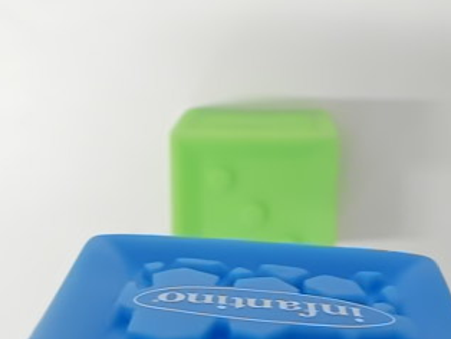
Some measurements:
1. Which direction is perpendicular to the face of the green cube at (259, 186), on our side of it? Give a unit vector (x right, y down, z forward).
[-0.07, 0.20, -0.98]
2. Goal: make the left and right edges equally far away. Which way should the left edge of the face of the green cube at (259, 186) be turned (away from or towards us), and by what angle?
turn it 1 degree towards us
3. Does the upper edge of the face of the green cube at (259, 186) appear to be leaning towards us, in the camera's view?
yes
